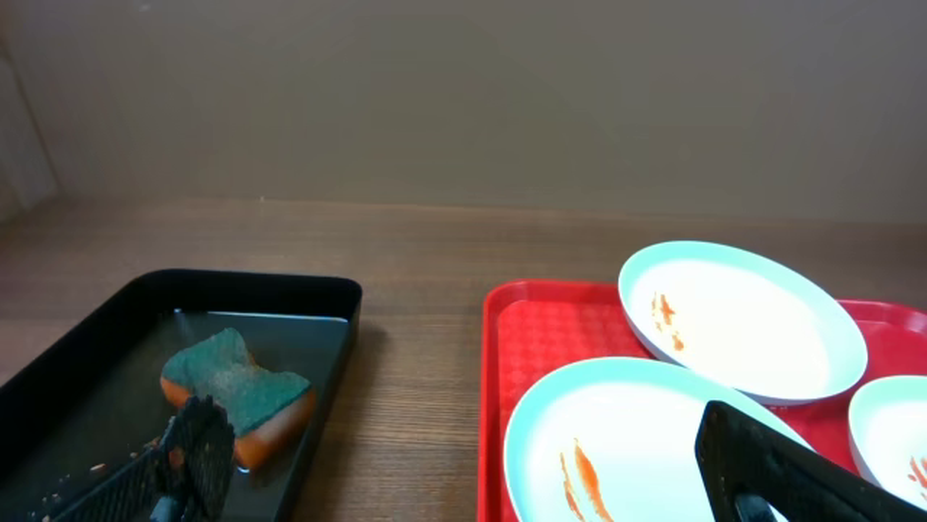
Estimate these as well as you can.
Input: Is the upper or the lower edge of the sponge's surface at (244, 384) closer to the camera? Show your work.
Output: Normal (right, down, forward): (0.06, -0.82, -0.57)
Result: the lower edge
